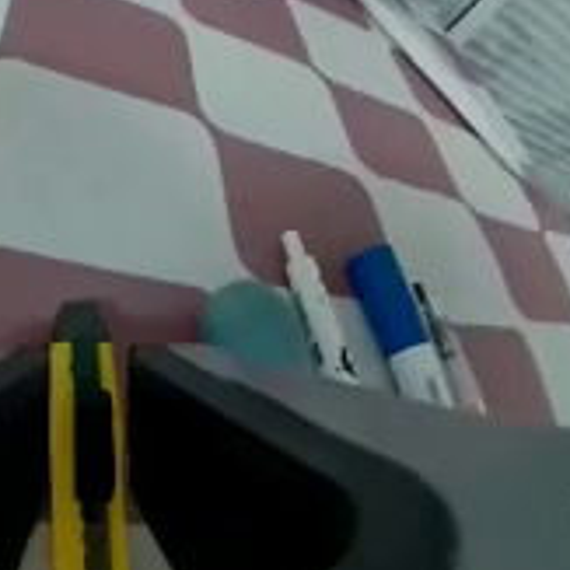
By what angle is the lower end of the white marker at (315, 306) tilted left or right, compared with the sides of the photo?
Right by 20°.
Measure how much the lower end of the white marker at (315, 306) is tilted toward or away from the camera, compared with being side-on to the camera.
Toward by 18°.
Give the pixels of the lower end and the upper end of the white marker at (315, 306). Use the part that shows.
(343, 385) and (287, 231)
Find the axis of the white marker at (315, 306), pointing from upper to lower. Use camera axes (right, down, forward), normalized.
[0.30, 0.88, -0.36]
